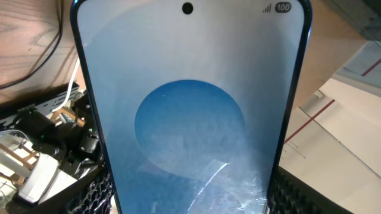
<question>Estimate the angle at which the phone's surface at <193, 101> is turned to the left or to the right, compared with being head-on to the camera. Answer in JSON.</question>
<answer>{"direction": "left", "degrees": 2}</answer>
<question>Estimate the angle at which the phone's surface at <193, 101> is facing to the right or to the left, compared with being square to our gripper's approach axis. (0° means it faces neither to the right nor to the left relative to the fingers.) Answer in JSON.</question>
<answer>{"direction": "left", "degrees": 2}</answer>
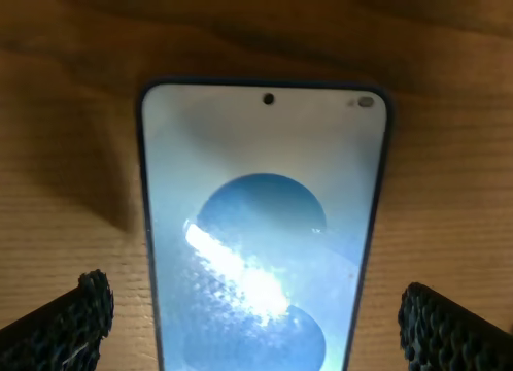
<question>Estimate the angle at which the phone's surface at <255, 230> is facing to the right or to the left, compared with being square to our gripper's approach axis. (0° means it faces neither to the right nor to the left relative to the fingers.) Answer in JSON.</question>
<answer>{"direction": "right", "degrees": 5}</answer>
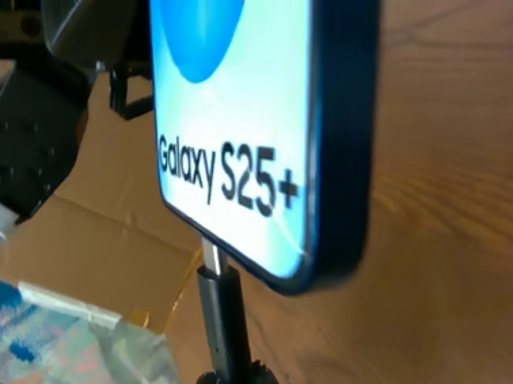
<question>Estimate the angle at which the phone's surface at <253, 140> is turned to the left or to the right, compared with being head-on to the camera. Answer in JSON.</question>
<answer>{"direction": "left", "degrees": 62}</answer>
